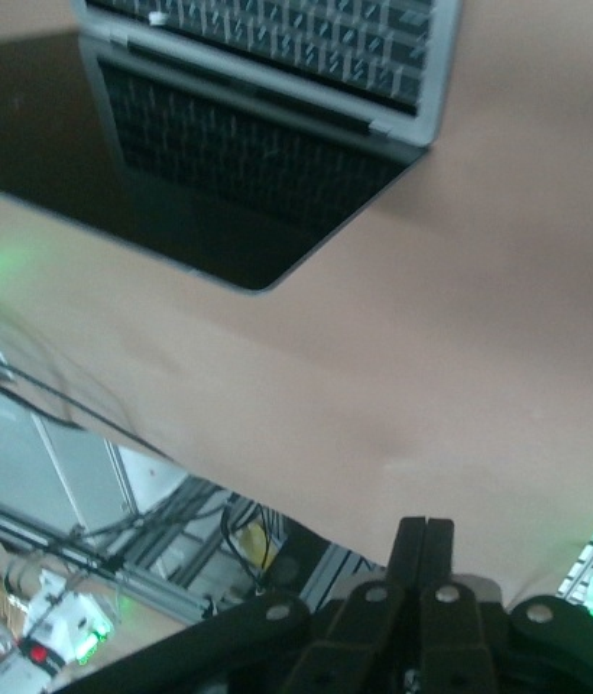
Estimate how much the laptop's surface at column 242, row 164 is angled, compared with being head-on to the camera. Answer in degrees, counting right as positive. -4
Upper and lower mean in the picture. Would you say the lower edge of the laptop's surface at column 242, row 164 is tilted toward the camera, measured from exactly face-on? Yes
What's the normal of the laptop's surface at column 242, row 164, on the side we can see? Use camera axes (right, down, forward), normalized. (-0.02, -0.74, -0.68)
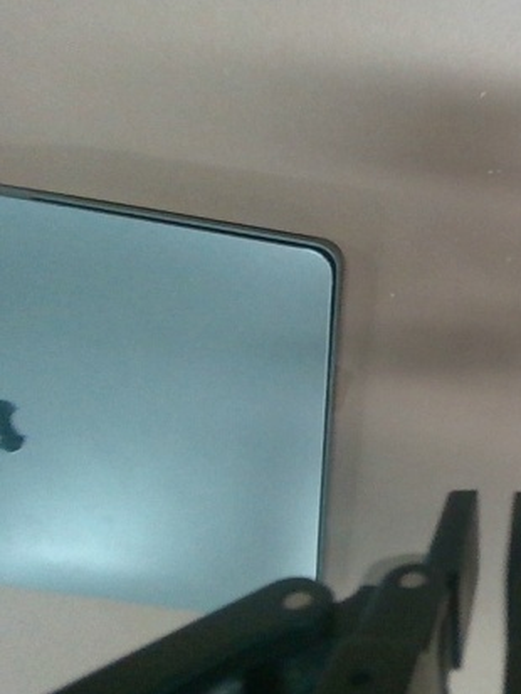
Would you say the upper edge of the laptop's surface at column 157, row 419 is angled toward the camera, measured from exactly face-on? Yes
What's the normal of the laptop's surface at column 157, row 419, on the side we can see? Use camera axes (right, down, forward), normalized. (-0.38, 0.41, -0.83)
